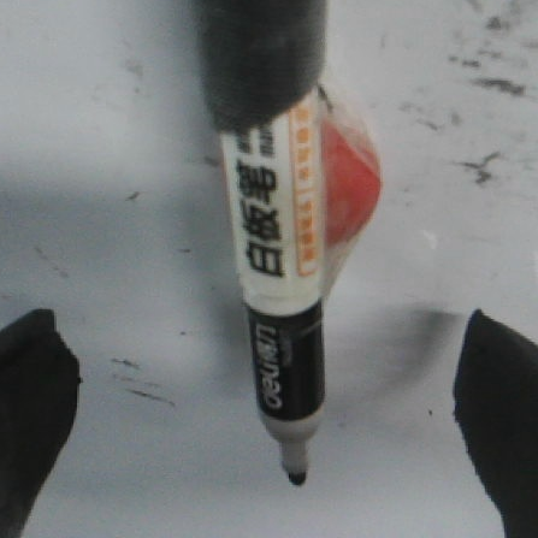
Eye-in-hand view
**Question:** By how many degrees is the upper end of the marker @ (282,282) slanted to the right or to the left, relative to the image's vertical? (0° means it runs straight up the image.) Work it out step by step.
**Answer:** Ends: upper (268,95); lower (297,484)
Result: Left by 4 degrees.

